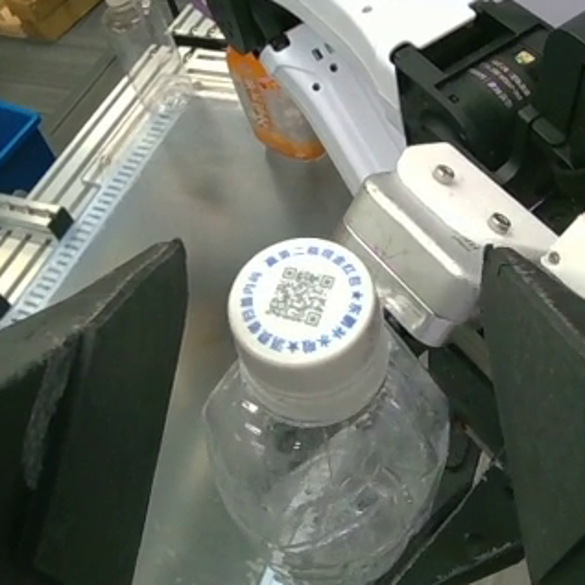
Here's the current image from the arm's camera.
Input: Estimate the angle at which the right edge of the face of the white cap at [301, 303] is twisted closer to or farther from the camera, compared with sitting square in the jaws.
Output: 5° closer
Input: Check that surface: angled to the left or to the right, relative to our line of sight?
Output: left
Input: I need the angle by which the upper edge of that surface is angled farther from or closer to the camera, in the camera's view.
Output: 27° farther
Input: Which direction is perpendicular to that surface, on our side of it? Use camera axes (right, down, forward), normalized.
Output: x=-0.15, y=-0.47, z=-0.87
